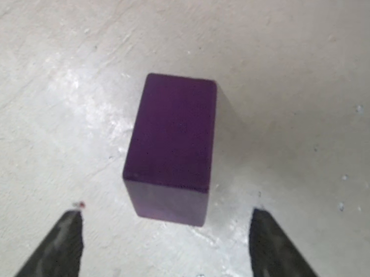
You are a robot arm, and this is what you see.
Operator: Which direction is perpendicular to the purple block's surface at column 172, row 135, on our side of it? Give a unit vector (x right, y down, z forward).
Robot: (-0.04, -0.49, -0.87)
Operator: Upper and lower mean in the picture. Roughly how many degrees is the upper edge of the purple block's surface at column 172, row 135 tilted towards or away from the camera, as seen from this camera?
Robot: 30 degrees away from the camera.
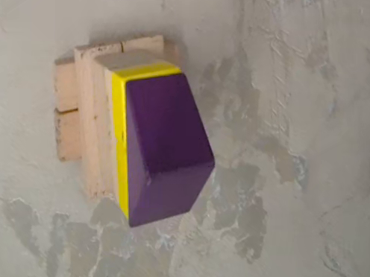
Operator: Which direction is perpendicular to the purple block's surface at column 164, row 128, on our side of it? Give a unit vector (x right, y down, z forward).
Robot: (0.19, -0.45, -0.87)
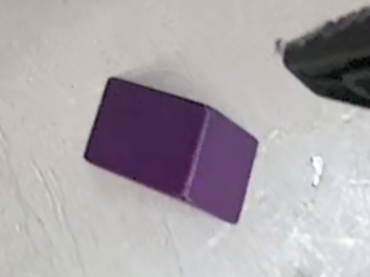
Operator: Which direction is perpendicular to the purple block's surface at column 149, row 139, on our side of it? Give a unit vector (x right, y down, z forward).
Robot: (-0.49, -0.21, -0.85)
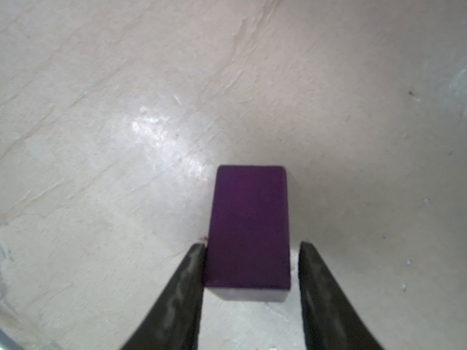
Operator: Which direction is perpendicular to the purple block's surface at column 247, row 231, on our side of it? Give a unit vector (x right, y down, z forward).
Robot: (-0.06, -0.39, -0.92)
